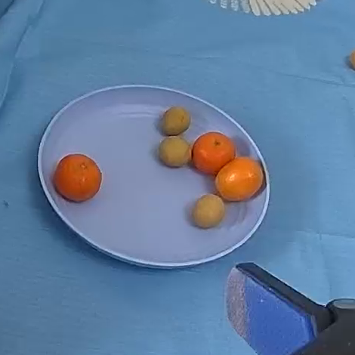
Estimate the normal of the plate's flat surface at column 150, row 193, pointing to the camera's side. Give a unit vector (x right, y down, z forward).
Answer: x=0.19, y=-0.60, z=-0.77
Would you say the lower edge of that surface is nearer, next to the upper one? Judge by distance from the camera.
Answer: Yes
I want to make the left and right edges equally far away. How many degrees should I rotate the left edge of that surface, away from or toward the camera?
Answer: Turn it away from the camera by 11 degrees
